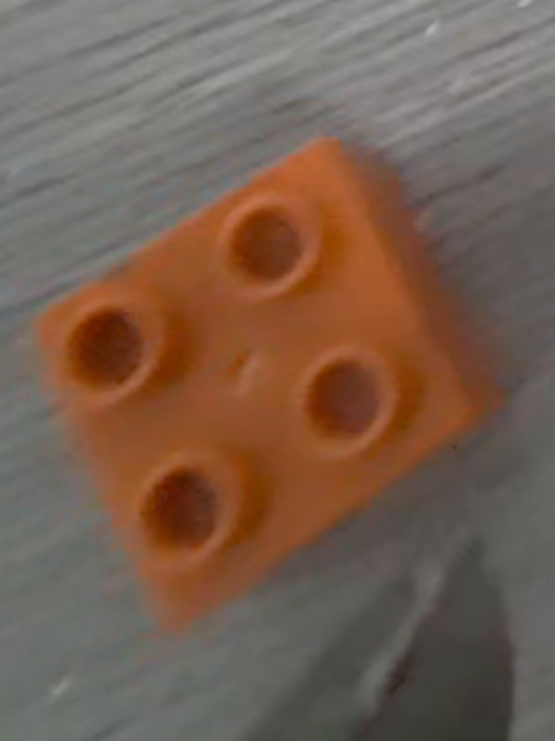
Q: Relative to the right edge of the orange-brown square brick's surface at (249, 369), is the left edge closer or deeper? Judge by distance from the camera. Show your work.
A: Normal (right, down, forward): [-0.31, 0.06, -0.95]
Result: deeper
